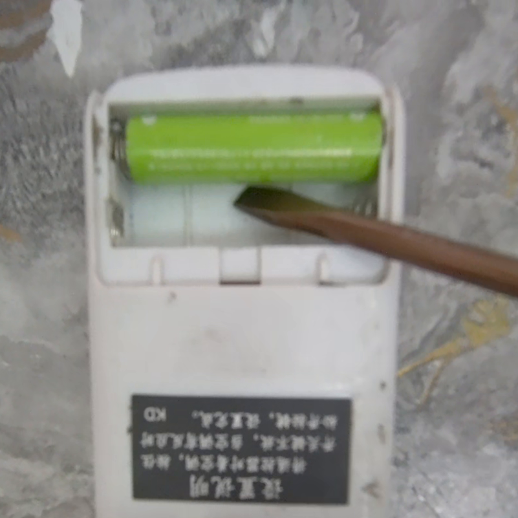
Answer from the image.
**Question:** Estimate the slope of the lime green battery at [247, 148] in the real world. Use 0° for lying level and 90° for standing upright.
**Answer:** 2°

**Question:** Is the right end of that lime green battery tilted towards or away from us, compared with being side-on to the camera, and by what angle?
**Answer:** 5° towards us

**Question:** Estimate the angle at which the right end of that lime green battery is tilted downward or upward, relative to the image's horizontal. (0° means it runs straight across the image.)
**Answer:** 1° upward

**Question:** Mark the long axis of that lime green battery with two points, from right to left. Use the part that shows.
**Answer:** [381, 145] and [115, 152]

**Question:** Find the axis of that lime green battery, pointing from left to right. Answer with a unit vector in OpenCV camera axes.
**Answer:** (1.00, 0.01, -0.06)

